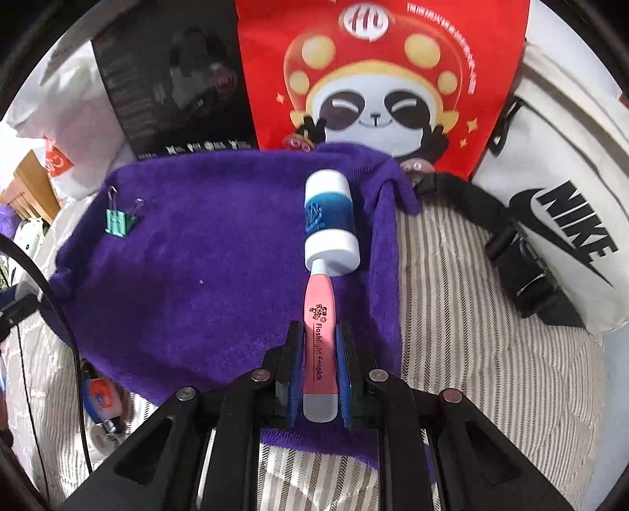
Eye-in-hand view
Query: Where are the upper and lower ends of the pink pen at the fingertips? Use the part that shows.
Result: [319, 259] and [320, 422]
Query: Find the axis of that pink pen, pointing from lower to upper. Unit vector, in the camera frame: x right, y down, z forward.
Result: x=0.01, y=-0.84, z=0.54
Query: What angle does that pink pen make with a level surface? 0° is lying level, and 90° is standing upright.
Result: 0 degrees
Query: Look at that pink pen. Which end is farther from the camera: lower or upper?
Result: Upper
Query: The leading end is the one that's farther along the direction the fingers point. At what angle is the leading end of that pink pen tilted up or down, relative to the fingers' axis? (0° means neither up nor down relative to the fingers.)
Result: Up by 46 degrees
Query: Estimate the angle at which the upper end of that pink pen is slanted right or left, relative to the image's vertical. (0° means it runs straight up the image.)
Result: 0 degrees
